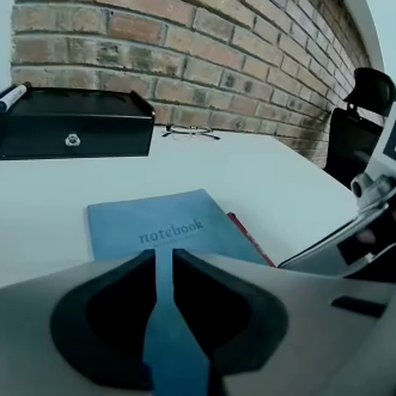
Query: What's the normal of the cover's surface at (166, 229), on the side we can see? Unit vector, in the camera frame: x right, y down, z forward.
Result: [0.30, -0.72, -0.62]
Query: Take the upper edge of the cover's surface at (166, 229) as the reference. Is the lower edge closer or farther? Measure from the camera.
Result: closer
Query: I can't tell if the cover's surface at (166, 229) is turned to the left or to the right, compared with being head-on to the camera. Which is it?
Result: right
